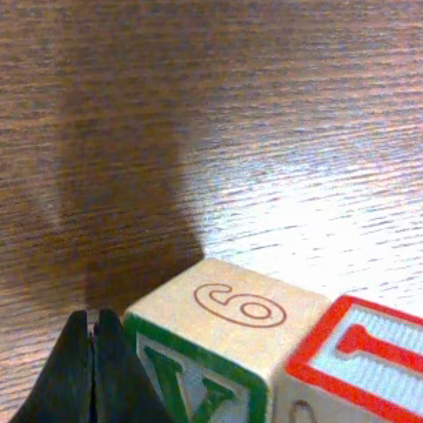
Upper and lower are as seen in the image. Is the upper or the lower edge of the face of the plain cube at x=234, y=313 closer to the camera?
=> Lower
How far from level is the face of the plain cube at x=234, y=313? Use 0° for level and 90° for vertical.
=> 88°
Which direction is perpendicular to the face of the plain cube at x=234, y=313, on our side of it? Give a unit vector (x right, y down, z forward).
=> x=0.05, y=-0.93, z=-0.36
